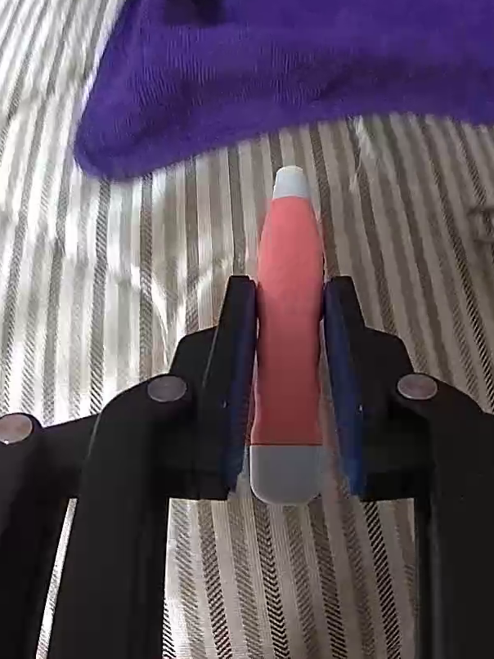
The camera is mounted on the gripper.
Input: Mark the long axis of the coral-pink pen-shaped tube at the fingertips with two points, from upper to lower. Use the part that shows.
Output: (293,166) and (282,504)
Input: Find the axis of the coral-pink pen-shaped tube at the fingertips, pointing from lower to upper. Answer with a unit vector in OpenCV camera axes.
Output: (0.06, -0.98, 0.21)
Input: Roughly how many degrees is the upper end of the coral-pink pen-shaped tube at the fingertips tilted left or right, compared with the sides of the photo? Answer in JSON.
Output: {"direction": "right", "degrees": 2}
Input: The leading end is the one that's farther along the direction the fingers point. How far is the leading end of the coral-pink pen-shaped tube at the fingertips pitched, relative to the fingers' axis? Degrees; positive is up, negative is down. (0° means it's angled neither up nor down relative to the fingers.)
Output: 43
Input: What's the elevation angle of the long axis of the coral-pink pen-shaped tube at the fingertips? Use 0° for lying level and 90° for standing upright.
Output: 3°.
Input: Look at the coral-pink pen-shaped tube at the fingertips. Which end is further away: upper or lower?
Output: The upper end.
